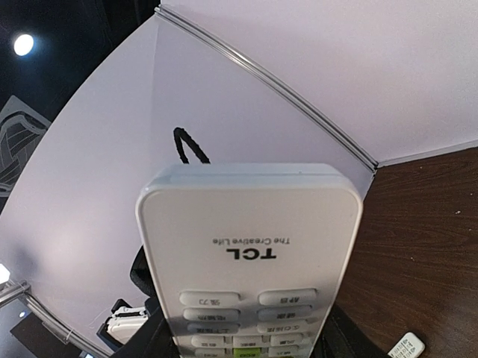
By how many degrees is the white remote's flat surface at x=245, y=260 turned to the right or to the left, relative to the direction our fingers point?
Right by 2°.
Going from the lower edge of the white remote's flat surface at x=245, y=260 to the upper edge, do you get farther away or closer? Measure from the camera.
Closer.
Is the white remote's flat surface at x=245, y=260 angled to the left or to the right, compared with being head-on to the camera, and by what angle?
Right by 3°.
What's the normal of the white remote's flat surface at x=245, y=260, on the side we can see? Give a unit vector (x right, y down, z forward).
(0.01, 0.36, -0.93)
